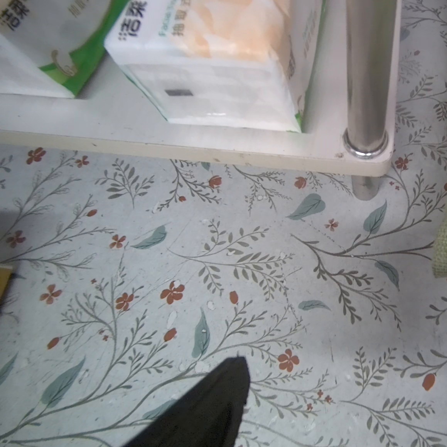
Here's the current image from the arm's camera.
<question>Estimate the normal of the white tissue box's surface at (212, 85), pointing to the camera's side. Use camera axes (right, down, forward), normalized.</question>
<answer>(-0.25, 0.92, -0.31)</answer>
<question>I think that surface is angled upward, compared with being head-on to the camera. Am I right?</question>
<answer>No</answer>
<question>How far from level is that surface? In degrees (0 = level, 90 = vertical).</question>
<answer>90°</answer>
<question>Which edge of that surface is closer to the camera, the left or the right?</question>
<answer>Right</answer>
